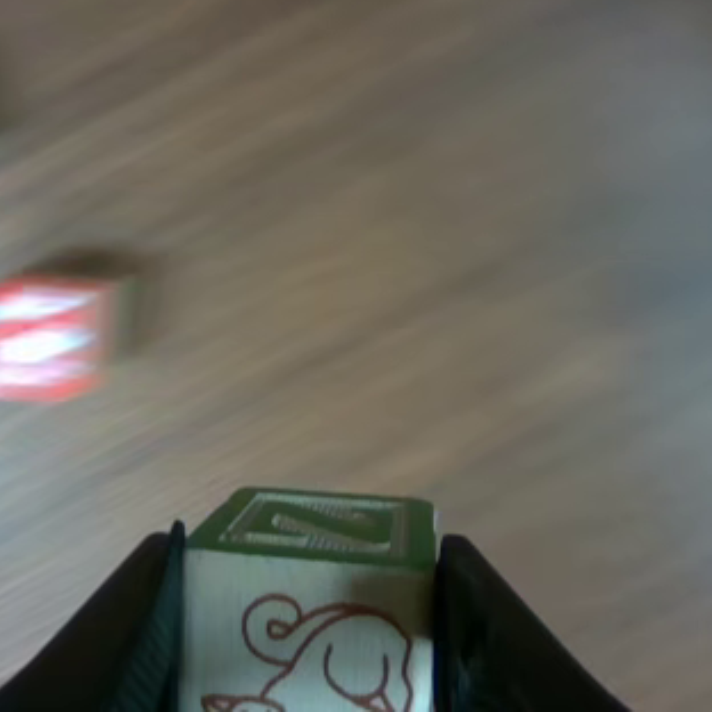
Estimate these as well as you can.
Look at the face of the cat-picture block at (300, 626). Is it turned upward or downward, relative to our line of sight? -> downward
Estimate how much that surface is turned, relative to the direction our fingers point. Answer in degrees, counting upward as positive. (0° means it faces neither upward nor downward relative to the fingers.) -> 23
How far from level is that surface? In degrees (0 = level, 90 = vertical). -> 11 deg
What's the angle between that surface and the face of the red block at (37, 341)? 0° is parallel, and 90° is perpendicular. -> 11 deg
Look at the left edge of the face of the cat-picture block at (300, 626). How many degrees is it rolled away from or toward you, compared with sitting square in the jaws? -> 6 deg away from me
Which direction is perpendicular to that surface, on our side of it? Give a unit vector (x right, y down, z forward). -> [-0.04, 0.11, -0.99]
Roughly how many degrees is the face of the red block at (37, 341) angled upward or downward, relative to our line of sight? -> 13 deg downward
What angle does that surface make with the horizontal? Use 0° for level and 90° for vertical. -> 2 deg
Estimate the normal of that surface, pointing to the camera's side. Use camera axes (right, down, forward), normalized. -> [0.10, 0.24, -0.97]
